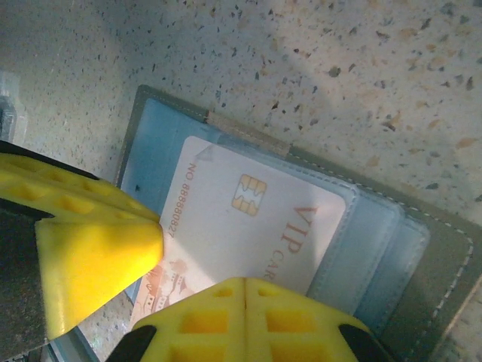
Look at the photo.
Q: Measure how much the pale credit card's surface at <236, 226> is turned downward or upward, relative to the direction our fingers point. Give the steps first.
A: Normal (right, down, forward): [-0.37, -0.07, -0.93]
Fingers: [0.01, -0.43, 0.90]
Result: 30 degrees up
